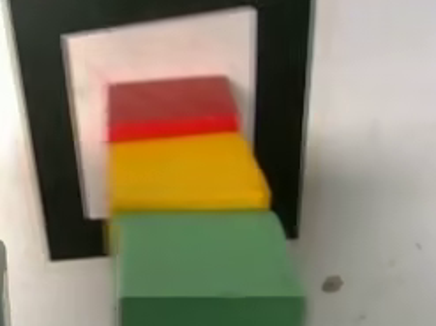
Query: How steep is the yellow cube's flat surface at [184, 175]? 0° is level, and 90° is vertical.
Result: 89 degrees
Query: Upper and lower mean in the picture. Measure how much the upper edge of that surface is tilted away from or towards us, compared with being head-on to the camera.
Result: 66 degrees away
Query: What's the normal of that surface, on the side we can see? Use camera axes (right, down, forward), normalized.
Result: (0.03, -0.92, -0.40)
